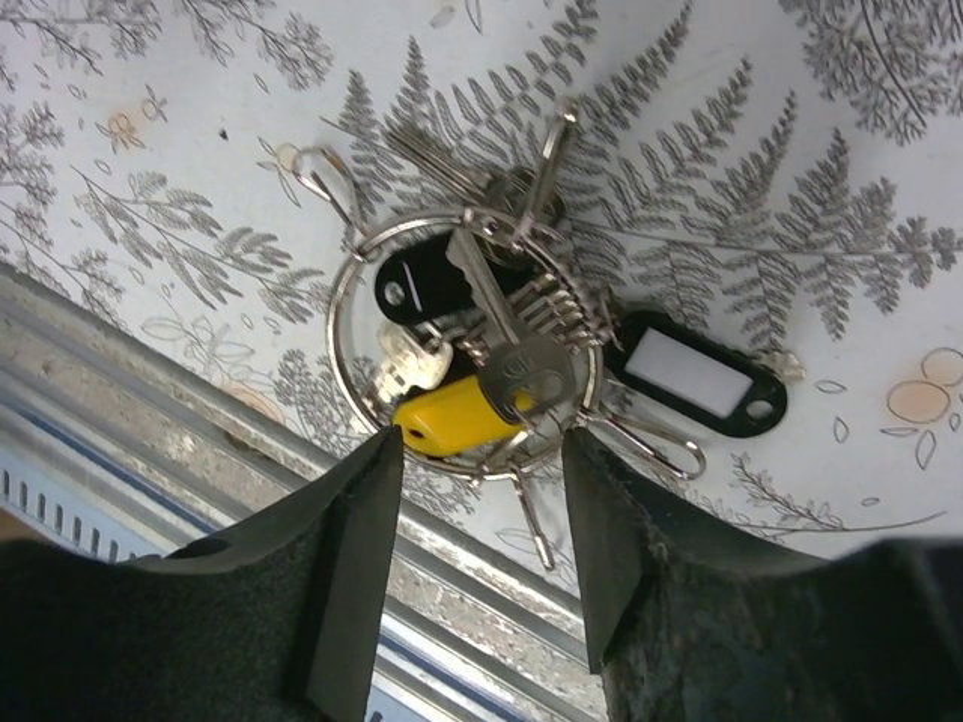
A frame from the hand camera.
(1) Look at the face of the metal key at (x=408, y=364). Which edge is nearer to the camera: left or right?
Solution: the right edge
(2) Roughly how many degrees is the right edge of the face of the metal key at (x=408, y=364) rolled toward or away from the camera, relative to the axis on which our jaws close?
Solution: 30° toward the camera
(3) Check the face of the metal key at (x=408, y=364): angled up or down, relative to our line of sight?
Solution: down
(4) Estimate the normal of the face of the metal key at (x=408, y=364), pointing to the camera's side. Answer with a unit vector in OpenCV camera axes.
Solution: x=-0.51, y=0.28, z=-0.81
